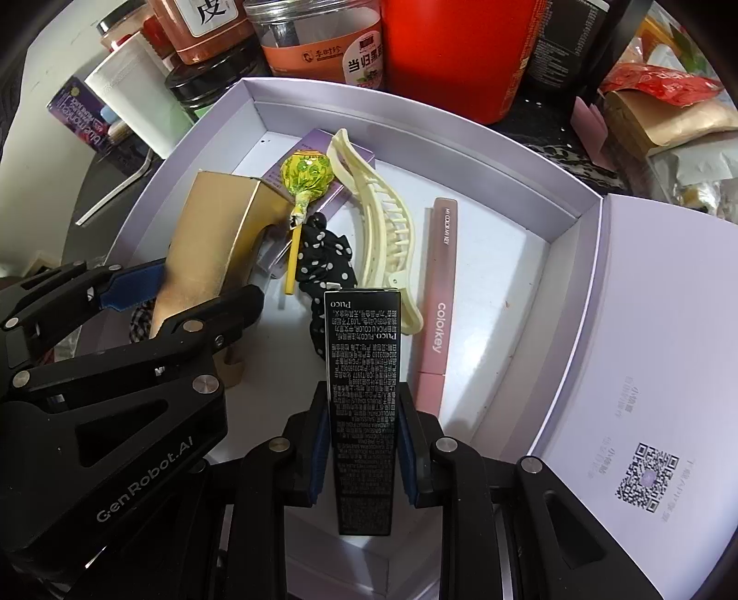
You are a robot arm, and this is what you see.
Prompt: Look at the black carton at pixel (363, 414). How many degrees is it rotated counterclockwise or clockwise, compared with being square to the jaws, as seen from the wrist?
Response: Counterclockwise by 1 degree

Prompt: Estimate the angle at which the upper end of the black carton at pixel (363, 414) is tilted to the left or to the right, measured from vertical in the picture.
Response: To the left by 1 degree

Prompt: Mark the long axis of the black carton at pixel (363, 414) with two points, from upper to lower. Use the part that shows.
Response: (362, 290) and (365, 536)

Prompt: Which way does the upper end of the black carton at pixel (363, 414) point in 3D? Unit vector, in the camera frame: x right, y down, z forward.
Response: x=-0.01, y=-1.00, z=-0.06

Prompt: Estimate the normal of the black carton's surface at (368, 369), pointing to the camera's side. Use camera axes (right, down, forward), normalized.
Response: x=0.03, y=0.08, z=-1.00

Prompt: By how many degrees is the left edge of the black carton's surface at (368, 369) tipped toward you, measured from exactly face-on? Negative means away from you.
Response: 2

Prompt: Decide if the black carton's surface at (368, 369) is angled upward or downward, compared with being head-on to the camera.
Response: Downward

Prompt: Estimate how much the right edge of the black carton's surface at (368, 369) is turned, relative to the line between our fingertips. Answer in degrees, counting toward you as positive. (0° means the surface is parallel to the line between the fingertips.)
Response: 0

